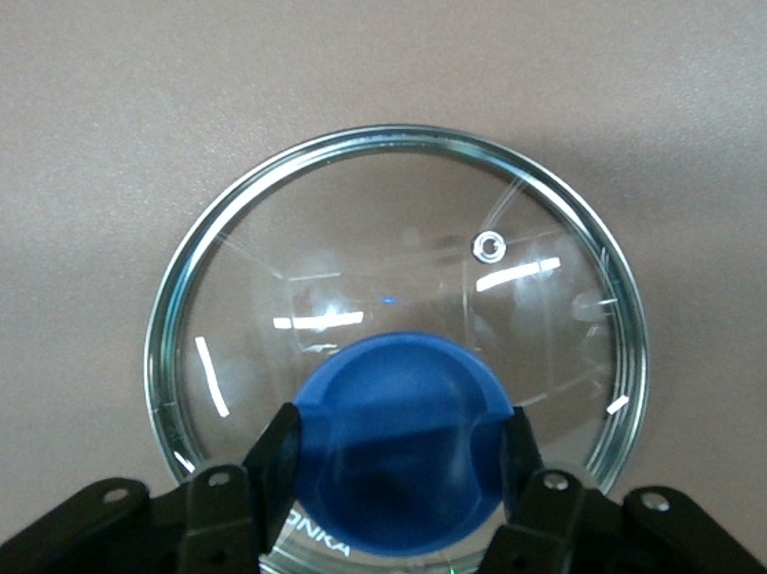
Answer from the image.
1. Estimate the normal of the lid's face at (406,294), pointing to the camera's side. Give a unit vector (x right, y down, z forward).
[-0.05, 0.19, -0.98]
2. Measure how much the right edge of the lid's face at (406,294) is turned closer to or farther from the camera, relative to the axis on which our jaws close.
3° farther
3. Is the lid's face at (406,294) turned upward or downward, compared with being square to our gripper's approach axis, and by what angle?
2° down
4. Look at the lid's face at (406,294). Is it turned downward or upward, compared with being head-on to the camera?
down
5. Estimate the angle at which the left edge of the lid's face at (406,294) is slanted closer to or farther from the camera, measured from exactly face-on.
0°
